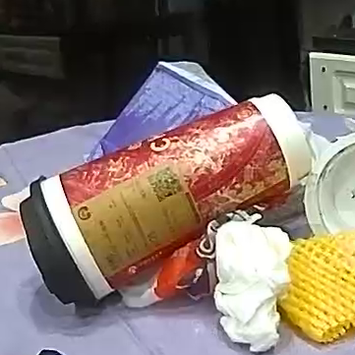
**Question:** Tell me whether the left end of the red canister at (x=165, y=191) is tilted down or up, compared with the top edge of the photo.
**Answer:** Down.

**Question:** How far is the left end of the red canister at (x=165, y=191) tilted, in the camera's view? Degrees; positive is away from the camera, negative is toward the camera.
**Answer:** -8

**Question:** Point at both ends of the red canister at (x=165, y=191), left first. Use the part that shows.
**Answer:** (x=33, y=262) and (x=299, y=123)

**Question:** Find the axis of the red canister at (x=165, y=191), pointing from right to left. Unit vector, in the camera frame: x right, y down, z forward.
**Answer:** (-0.88, 0.45, -0.15)

